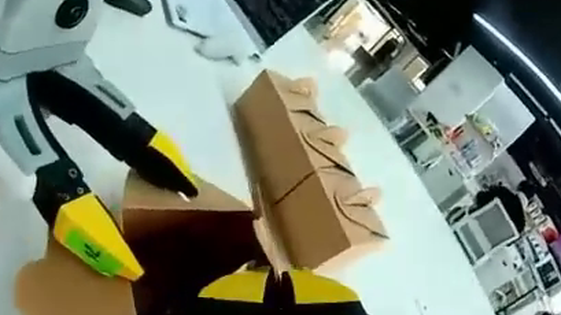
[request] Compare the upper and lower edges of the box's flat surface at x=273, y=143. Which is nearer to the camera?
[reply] the lower edge
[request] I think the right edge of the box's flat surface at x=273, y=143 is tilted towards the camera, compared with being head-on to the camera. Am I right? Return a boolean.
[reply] true
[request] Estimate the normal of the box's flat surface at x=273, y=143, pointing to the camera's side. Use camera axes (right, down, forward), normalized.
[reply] [-0.70, -0.19, -0.69]
